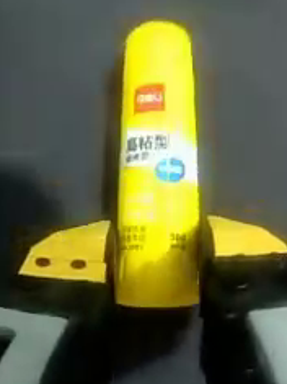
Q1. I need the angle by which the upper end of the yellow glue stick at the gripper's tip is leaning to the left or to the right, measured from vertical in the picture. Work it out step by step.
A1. Ends: upper [161, 20]; lower [156, 308]
Result: to the right by 1 degree

